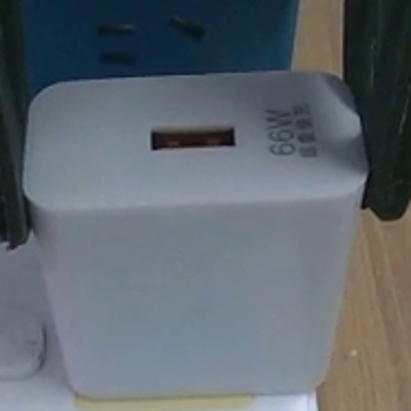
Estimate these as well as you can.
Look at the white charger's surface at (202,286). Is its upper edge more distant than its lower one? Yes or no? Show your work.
Normal (right, down, forward): x=0.04, y=0.68, z=-0.74
Result: No
